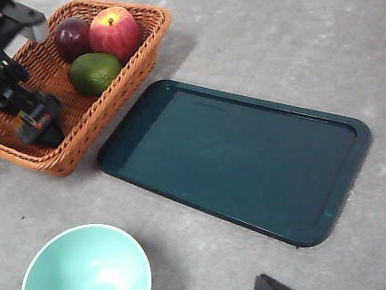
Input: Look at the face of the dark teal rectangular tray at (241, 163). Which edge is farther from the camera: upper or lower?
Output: upper
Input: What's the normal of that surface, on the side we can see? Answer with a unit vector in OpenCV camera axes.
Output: [-0.12, -0.65, -0.75]
